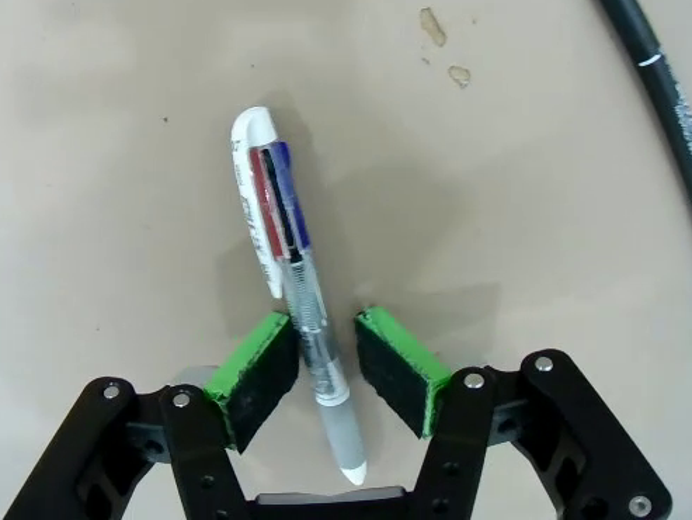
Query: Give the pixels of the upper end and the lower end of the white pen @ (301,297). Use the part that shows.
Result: (244,109) and (361,484)
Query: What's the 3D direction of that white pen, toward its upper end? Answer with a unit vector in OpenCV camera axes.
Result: (-0.22, -0.85, -0.48)
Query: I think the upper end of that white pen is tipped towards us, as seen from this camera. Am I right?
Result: yes
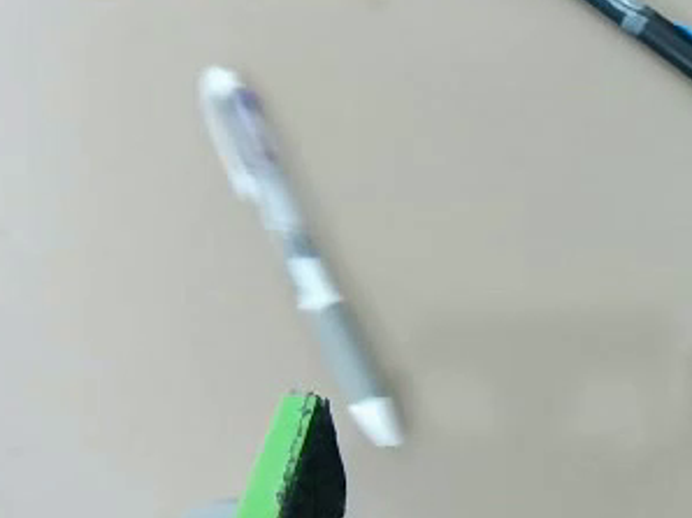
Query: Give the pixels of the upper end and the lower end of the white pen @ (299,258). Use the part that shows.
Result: (211,67) and (396,445)
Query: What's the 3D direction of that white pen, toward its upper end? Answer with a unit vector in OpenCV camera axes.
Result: (-0.44, -0.86, 0.25)
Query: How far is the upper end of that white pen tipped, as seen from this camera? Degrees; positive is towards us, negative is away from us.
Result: -17
